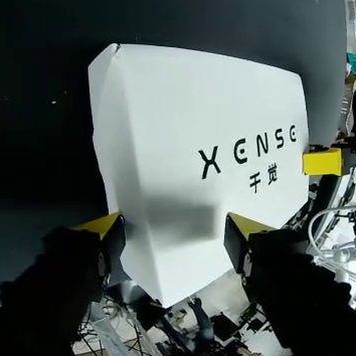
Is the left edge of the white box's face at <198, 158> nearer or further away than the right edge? nearer
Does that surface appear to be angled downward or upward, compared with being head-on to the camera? down
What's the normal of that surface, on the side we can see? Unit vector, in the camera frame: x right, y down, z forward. x=0.59, y=0.18, z=-0.78
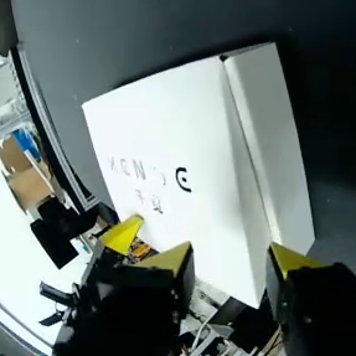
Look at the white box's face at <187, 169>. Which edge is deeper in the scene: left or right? left
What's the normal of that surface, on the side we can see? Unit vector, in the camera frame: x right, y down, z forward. x=-0.76, y=0.39, z=-0.52
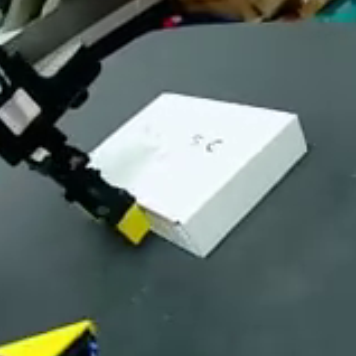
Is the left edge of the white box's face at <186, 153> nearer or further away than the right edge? further away
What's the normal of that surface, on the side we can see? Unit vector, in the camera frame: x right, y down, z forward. x=-0.42, y=-0.75, z=-0.51
